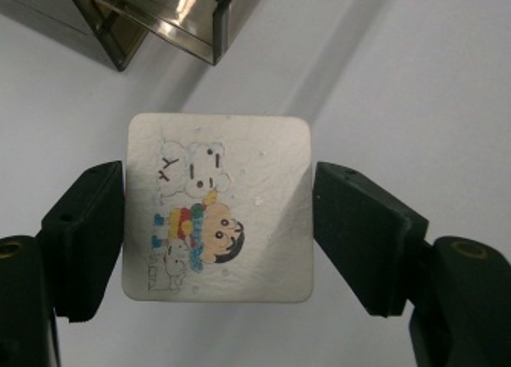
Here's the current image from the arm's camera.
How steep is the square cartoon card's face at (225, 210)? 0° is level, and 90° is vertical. 8°
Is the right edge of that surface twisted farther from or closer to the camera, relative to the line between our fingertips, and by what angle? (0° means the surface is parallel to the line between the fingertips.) 0°
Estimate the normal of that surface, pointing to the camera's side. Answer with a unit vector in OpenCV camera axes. (0.17, -0.10, -0.98)
